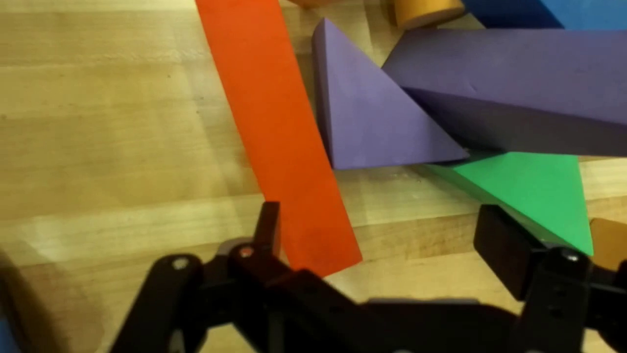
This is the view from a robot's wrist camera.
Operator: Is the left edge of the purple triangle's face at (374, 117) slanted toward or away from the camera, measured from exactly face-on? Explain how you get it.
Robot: Normal (right, down, forward): [0.14, 0.06, -0.99]
Result: toward the camera
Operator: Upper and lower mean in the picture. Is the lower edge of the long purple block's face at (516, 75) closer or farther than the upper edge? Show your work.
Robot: Normal (right, down, forward): [-0.67, -0.42, -0.61]
Result: closer
